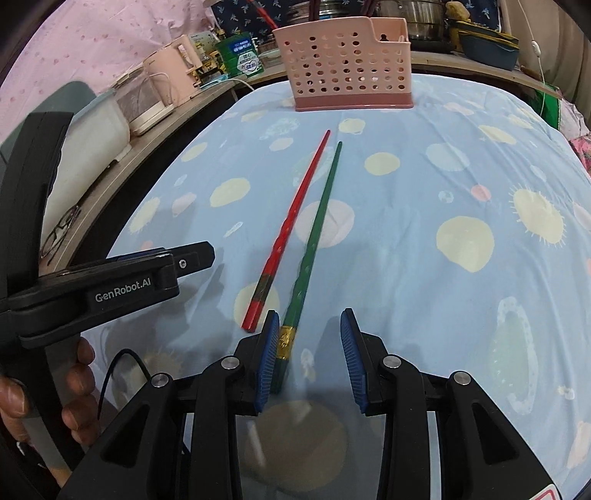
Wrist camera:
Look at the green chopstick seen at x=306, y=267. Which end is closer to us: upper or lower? the lower end
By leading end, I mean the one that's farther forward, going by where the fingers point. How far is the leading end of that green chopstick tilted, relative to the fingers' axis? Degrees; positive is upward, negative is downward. 43
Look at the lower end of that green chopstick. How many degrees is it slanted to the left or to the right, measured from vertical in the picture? 15 deg to the left
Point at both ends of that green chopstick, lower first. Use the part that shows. x=272, y=393 and x=340, y=141
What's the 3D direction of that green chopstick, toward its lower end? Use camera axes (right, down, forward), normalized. (-0.25, 0.81, -0.53)
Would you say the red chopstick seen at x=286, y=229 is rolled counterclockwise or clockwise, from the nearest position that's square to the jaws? clockwise
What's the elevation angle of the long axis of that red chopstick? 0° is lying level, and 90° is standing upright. 1 deg
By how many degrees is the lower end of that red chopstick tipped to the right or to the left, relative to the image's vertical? 22 deg to the left
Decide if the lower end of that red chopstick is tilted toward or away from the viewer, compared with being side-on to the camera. toward the viewer
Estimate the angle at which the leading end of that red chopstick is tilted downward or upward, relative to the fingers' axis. 44 deg upward
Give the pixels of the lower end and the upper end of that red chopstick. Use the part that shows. x=247, y=331 and x=329, y=129
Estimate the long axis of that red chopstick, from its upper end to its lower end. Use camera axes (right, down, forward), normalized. (-0.28, 0.81, -0.52)
